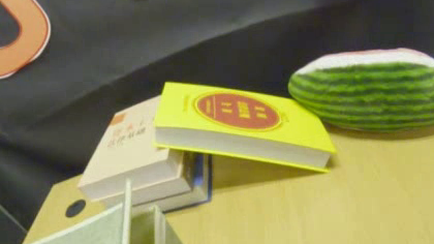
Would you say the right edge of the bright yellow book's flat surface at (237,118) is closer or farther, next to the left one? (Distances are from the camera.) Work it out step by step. Normal (right, down, forward): (0.13, -0.85, -0.51)
Result: Farther
